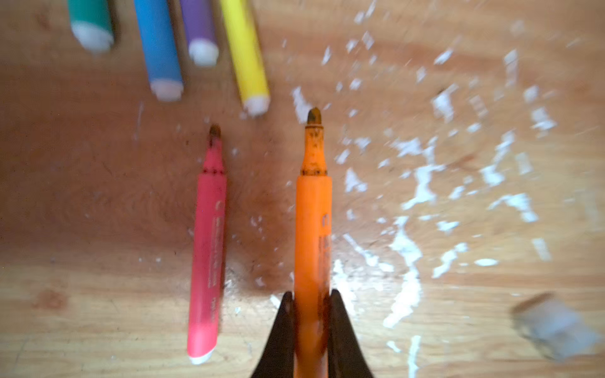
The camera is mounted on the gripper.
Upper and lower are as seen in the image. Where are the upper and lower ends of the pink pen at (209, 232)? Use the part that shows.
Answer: (215, 125) and (201, 363)
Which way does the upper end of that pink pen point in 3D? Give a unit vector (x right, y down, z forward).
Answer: (0.07, -1.00, -0.05)
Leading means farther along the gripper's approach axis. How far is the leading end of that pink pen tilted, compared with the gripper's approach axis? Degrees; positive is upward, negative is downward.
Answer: 64
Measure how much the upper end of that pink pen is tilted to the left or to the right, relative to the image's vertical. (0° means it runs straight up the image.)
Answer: To the right by 3°.
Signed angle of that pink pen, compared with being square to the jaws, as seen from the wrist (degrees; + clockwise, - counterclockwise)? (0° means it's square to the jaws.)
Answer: 5
